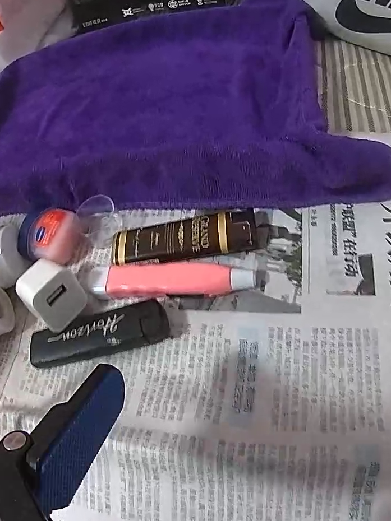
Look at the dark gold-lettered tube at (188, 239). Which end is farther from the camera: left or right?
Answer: Left
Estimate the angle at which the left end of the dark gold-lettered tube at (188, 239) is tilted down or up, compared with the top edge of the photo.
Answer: 8 deg down
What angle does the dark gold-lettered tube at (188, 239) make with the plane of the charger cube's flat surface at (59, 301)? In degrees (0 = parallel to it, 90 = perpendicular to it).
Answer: 54 deg
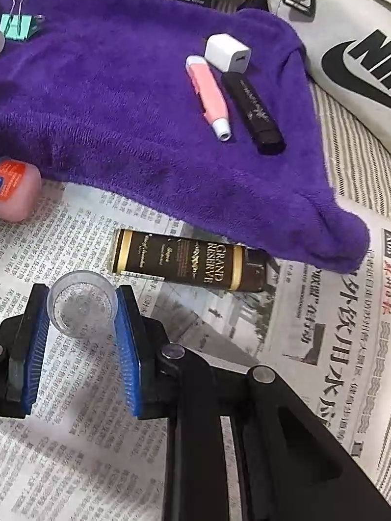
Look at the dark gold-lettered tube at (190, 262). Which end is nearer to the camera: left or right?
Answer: Left
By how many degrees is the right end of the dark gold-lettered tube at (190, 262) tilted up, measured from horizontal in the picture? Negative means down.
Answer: -9
